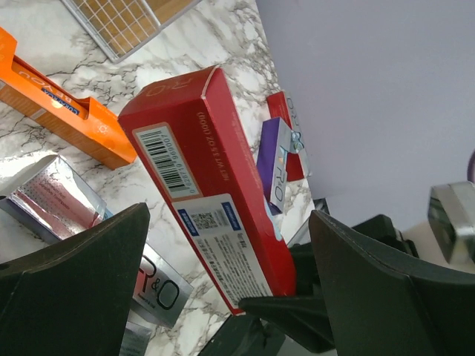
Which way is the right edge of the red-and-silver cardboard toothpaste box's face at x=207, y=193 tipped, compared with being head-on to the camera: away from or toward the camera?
Toward.
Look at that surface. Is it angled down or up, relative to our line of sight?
Down.
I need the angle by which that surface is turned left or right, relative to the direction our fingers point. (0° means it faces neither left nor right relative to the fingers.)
Left by 7 degrees.
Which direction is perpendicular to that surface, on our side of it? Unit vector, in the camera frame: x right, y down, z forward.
[-0.12, 0.61, -0.78]
